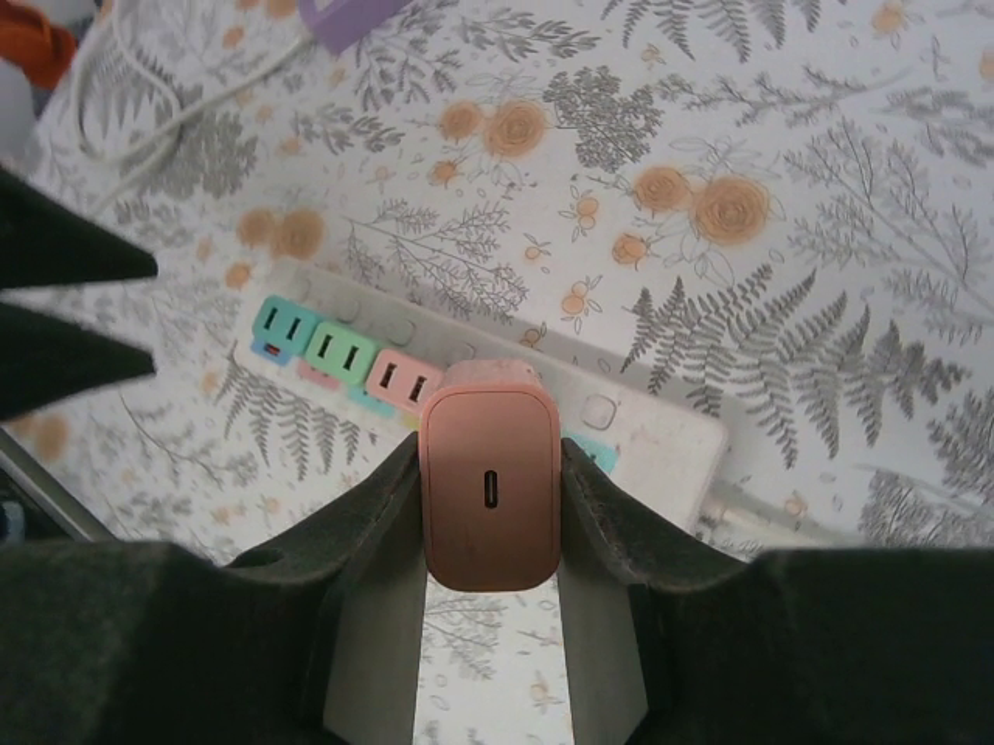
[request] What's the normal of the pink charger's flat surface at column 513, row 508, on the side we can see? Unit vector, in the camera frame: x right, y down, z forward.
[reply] (0.00, 0.11, -0.99)
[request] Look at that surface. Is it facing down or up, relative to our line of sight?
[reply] down
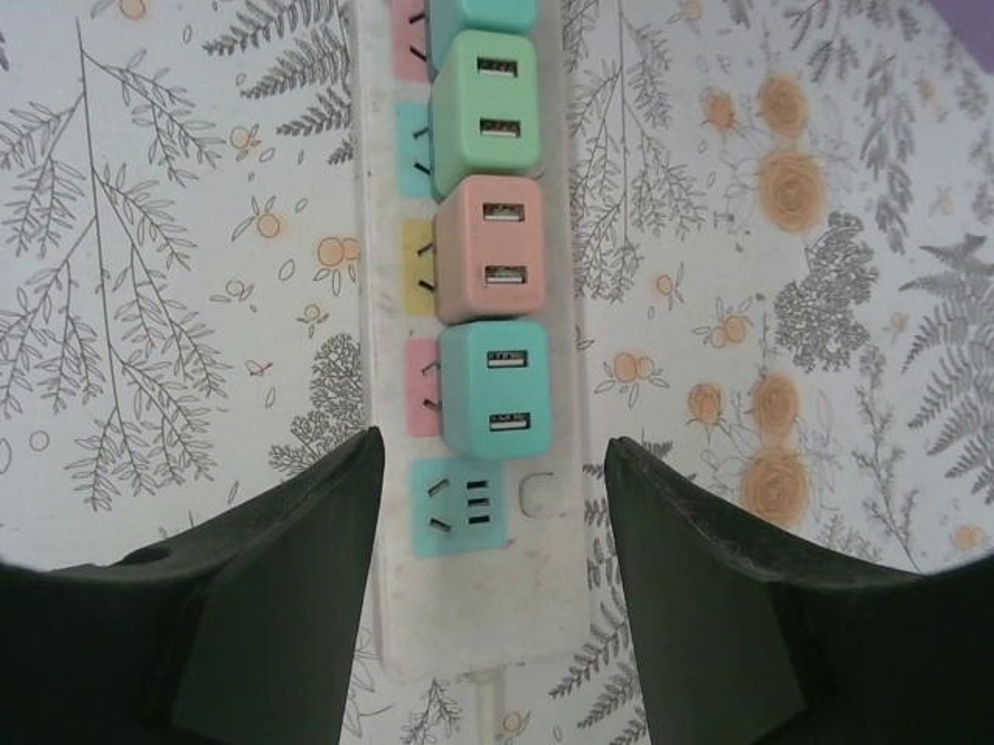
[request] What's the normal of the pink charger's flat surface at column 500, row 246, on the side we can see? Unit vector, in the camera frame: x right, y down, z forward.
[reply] (0.27, 0.01, -0.96)
